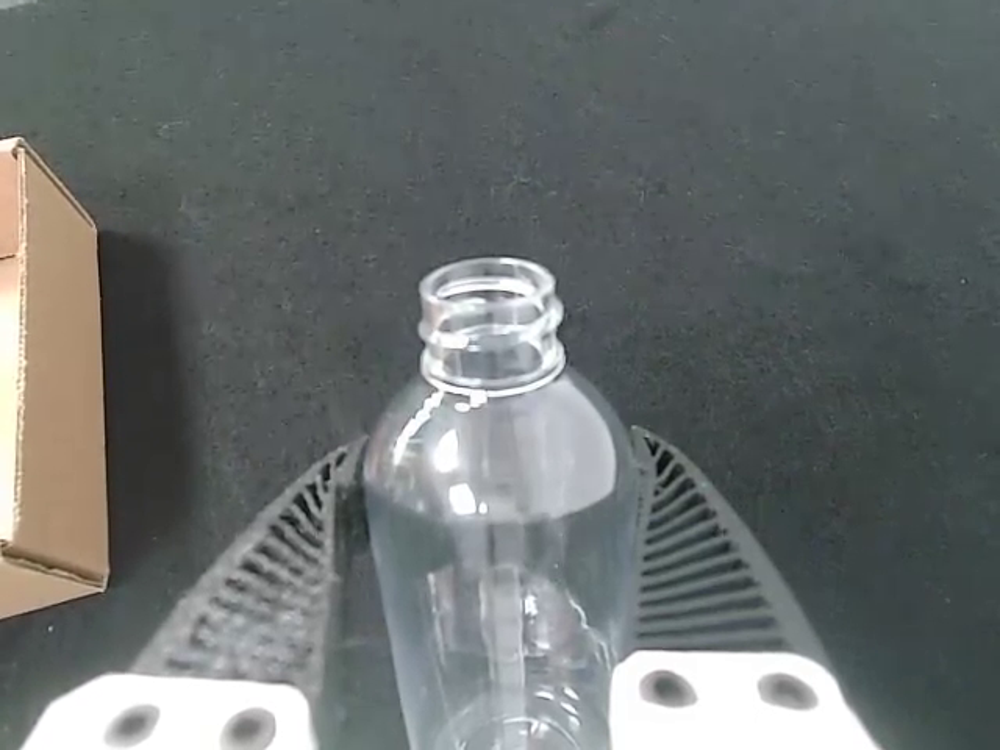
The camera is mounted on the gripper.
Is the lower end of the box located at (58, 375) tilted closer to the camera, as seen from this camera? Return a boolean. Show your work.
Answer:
Ends: lower (69, 608); upper (49, 141)
Axis, upper to lower (right, down, forward): (0.29, 0.88, -0.39)
Result: True
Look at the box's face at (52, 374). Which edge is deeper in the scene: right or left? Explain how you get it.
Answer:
Normal (right, down, forward): (0.96, -0.28, 0.09)
Result: The right edge.
